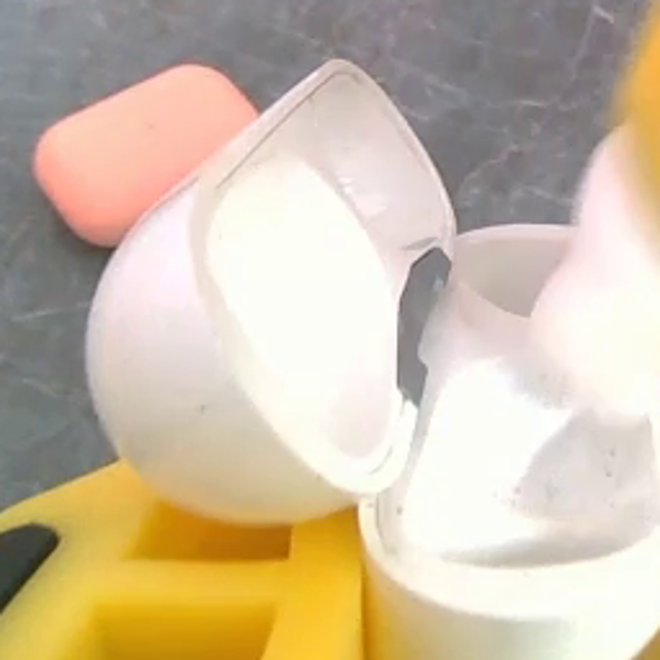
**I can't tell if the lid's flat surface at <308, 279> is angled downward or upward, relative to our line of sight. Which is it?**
Up.

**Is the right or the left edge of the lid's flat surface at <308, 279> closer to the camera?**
The left edge.

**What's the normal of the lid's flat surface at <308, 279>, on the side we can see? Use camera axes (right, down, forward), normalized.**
x=0.66, y=-0.57, z=-0.48

